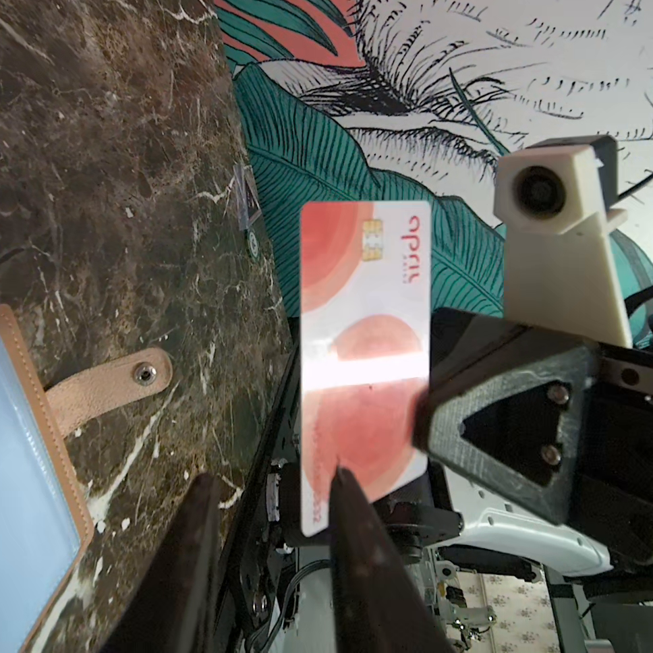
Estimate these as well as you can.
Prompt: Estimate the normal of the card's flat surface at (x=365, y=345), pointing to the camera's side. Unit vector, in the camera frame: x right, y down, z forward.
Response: [0.53, 0.22, -0.82]

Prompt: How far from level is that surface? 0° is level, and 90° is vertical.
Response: 51°.

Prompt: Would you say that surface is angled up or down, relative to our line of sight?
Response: Down.

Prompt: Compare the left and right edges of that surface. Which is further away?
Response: Right.

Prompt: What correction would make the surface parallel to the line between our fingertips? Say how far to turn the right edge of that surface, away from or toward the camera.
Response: Turn it 25° toward the camera.

